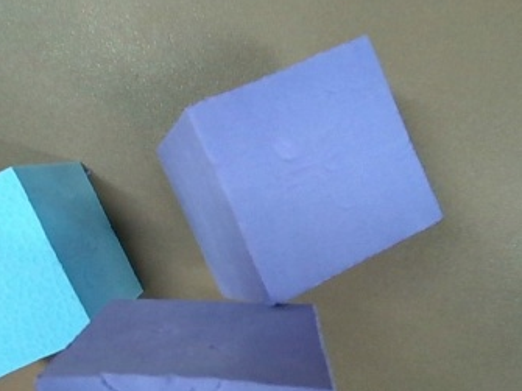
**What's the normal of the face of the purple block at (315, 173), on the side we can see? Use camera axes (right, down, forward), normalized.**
[0.25, -0.10, -0.96]

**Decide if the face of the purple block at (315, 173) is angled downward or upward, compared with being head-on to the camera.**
up

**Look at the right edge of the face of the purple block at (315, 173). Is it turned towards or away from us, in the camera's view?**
away

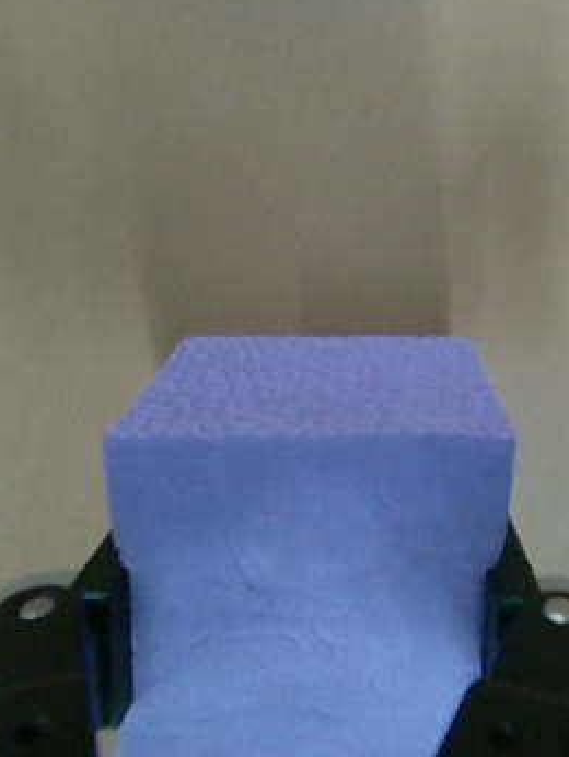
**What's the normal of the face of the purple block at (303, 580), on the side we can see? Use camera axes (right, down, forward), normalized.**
[-0.11, 0.25, -0.96]

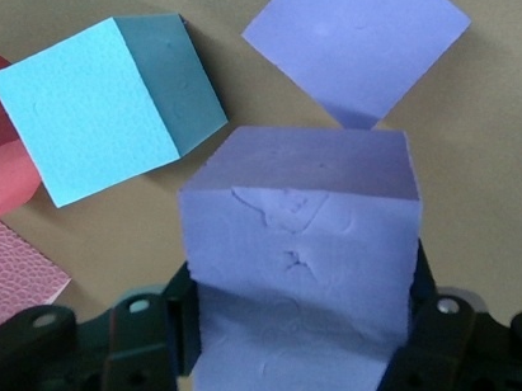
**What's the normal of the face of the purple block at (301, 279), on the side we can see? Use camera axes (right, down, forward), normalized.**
[-0.21, 0.44, -0.87]

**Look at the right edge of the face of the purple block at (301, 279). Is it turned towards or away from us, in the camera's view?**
towards

